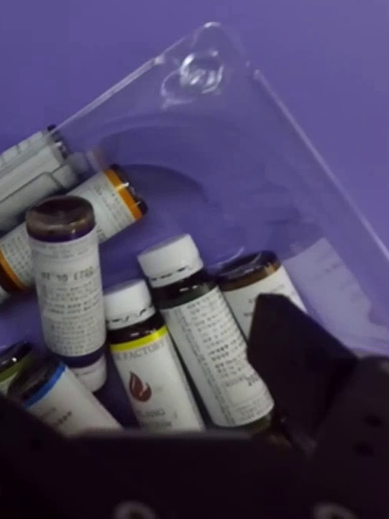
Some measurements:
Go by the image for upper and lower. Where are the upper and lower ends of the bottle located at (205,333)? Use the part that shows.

(163,241) and (252,433)

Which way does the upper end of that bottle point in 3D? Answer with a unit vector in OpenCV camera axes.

[-0.39, -0.91, -0.15]

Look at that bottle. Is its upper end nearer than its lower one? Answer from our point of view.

yes

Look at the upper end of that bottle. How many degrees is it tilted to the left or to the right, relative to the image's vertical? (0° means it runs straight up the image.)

25° left

